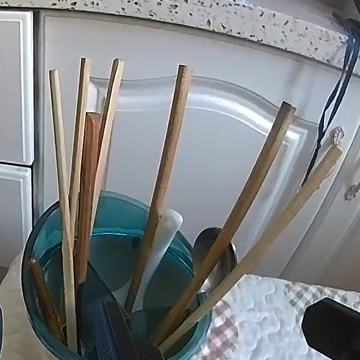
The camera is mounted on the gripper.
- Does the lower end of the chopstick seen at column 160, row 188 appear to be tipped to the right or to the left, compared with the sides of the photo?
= Left
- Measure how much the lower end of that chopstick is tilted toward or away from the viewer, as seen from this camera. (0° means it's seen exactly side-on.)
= Away by 17°
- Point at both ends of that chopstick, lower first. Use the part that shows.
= column 127, row 310 and column 186, row 65
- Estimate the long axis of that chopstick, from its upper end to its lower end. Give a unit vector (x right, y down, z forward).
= (-0.25, 0.94, 0.22)
